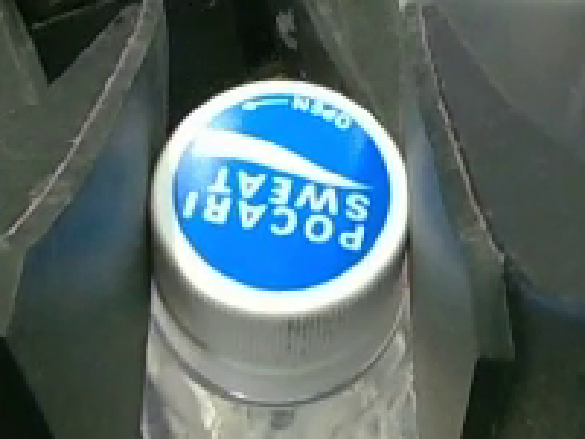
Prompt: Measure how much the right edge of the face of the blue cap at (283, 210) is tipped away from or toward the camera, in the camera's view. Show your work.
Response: Normal (right, down, forward): (-0.01, -0.40, -0.92)
Result: toward by 1 degree

